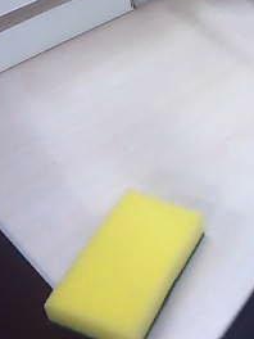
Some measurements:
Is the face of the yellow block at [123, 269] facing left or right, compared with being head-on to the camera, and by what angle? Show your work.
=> Normal (right, down, forward): x=-0.15, y=-0.57, z=-0.81
Result: left by 10°
